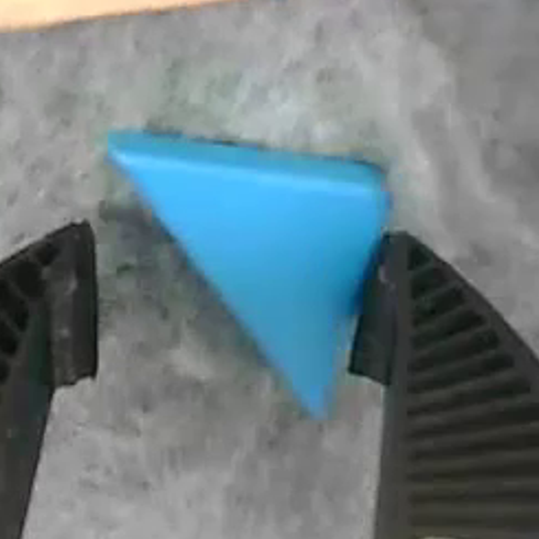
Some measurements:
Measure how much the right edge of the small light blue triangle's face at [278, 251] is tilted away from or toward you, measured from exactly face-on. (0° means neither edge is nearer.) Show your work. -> Normal (right, down, forward): x=0.16, y=0.50, z=-0.85
Result: Away from me by 11 degrees
